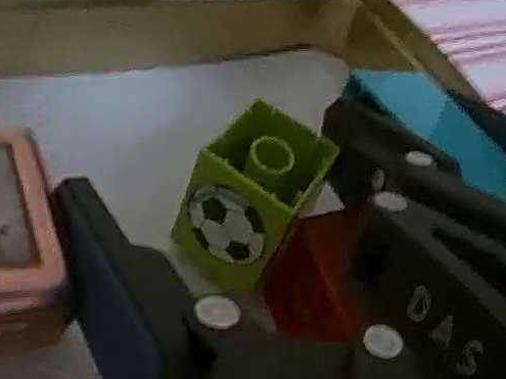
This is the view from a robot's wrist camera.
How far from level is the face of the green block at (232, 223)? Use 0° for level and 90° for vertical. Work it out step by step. Normal (right, down, forward): (-0.51, 0.48, -0.71)
Up: (0.31, -0.65, -0.69)
Result: 89 degrees
